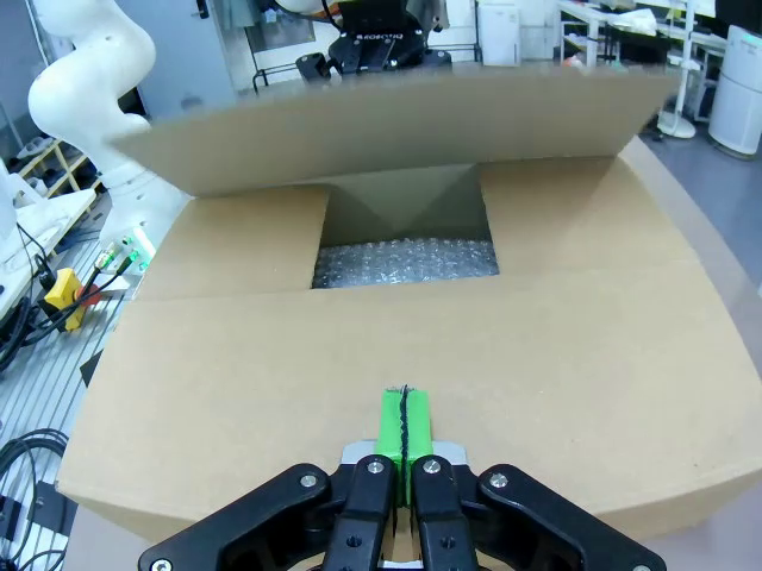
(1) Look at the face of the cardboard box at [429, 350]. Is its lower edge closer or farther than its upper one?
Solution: Closer.
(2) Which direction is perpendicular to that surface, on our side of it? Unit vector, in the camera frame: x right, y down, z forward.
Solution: (-0.13, -0.71, -0.69)
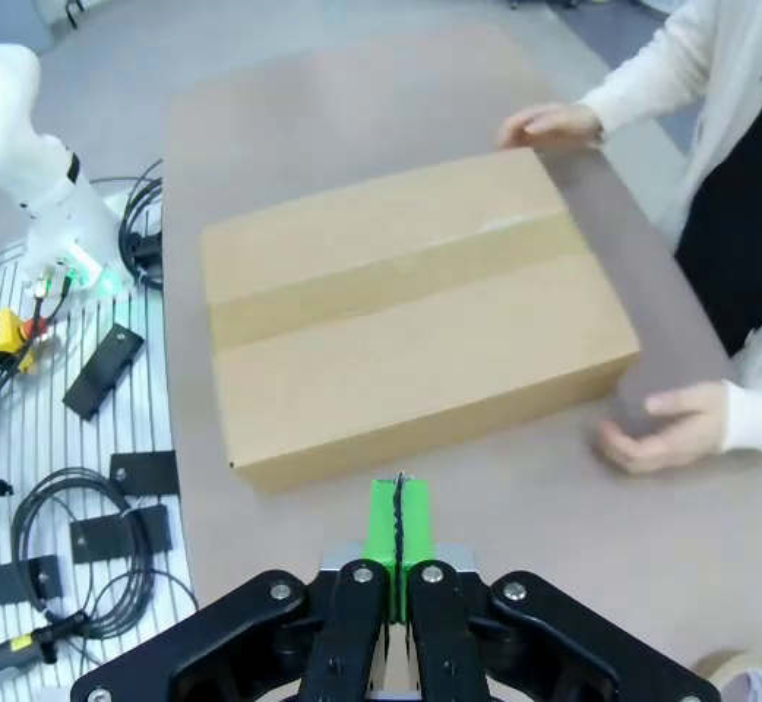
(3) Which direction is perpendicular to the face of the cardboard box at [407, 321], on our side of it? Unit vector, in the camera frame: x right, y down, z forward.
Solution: (-0.08, -0.45, -0.89)
